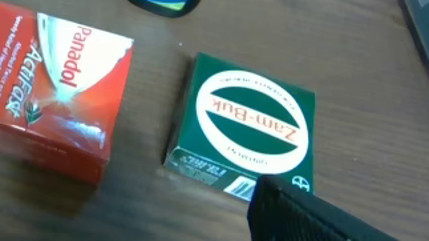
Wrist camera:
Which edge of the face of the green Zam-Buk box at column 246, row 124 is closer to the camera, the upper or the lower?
lower

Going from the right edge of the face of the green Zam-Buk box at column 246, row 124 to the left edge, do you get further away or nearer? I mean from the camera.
nearer

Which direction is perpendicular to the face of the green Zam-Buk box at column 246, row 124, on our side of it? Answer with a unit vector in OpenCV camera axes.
(0.38, -0.45, -0.81)

